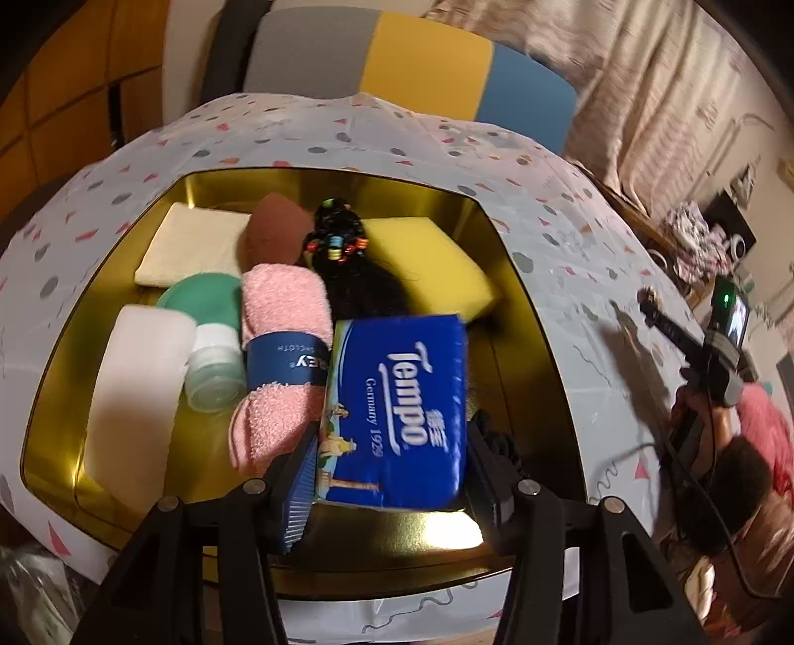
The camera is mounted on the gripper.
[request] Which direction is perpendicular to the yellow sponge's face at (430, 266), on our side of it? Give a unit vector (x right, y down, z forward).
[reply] [0.30, -0.61, -0.73]
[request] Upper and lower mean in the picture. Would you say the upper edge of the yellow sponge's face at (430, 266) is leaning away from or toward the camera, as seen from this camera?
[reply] Away
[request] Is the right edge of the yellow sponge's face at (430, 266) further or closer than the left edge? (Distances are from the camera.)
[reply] Further
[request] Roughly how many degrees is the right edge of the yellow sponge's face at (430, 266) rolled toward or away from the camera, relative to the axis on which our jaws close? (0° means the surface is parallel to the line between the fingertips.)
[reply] Away by 16°
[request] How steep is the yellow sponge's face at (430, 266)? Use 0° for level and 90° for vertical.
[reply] 2°
